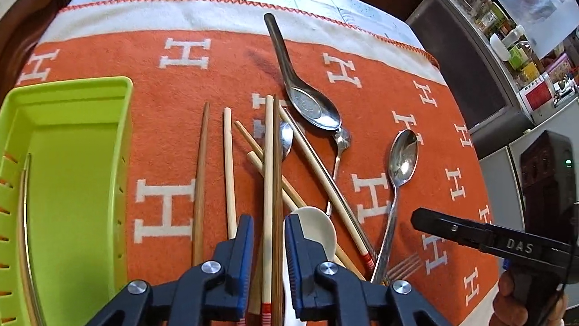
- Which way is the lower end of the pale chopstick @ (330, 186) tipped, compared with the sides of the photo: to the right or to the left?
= to the right
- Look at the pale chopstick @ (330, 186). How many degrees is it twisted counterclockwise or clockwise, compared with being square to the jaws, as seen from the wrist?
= 33 degrees counterclockwise
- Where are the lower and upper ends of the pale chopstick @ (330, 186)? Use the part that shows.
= (375, 268) and (280, 106)
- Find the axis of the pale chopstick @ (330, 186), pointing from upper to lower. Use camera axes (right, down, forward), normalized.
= [0.51, 0.85, -0.13]
